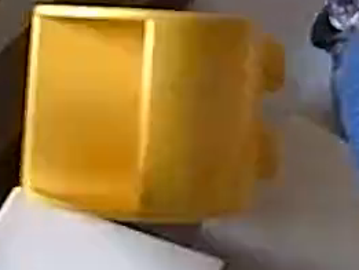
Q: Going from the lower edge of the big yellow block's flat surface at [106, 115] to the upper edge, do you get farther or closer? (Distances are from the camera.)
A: Closer.
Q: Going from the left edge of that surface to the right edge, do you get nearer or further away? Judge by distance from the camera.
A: Nearer.
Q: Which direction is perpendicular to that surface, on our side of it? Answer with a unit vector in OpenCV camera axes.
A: [-0.15, 0.21, -0.97]
